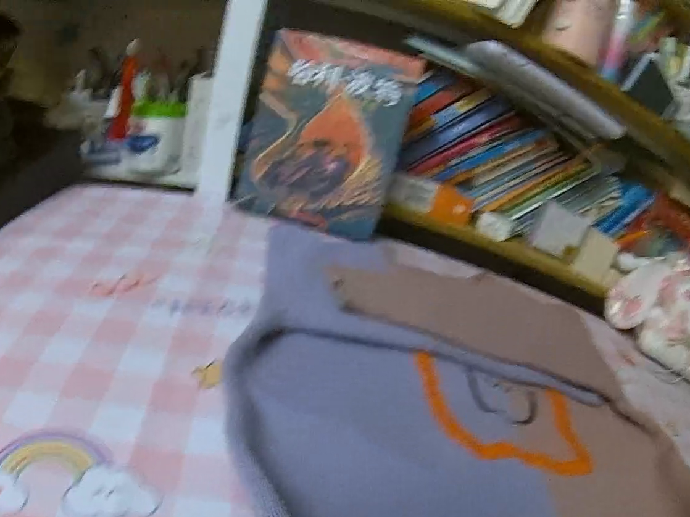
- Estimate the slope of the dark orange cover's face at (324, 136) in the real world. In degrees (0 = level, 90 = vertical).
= 77 degrees
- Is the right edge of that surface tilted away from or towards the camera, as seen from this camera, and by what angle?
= Towards the camera by 6 degrees
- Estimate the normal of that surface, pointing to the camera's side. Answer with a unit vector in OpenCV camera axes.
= x=-0.07, y=0.14, z=-0.99
